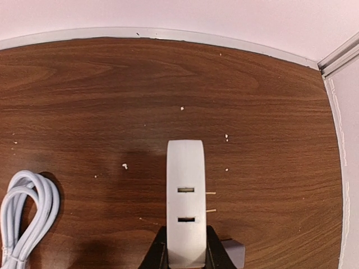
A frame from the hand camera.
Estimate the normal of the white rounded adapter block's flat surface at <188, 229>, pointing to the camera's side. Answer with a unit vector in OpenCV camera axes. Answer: x=0.00, y=-0.34, z=-0.94
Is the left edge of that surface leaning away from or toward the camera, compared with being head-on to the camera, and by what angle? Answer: toward the camera by 2 deg
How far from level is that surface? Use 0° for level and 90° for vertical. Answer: 12 deg
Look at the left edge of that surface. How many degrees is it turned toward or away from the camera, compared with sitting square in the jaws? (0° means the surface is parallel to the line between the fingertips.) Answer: toward the camera by 2 deg
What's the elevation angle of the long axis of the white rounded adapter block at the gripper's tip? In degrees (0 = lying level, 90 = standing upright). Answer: 8 deg
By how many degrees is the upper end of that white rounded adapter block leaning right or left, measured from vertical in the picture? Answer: left by 1 deg
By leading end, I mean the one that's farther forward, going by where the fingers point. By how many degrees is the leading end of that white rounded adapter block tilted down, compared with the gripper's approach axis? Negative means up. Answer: -44
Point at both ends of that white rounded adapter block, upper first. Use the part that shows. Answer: <185, 140> and <186, 268>
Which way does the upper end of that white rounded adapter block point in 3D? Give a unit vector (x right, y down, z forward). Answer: x=0.00, y=-0.93, z=0.38
